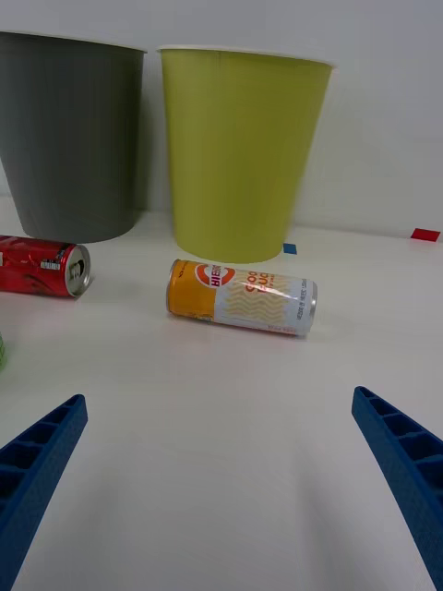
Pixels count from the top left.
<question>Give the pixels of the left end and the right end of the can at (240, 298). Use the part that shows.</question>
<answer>(167, 285) and (314, 312)</answer>
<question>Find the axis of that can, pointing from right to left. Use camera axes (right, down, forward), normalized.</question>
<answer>[-0.98, -0.18, 0.13]</answer>
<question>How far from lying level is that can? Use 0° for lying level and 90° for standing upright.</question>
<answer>0 degrees</answer>
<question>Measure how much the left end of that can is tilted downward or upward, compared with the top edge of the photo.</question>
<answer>Up by 10 degrees</answer>
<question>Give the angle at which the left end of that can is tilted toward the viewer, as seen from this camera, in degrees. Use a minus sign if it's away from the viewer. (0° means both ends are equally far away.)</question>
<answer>-4</answer>
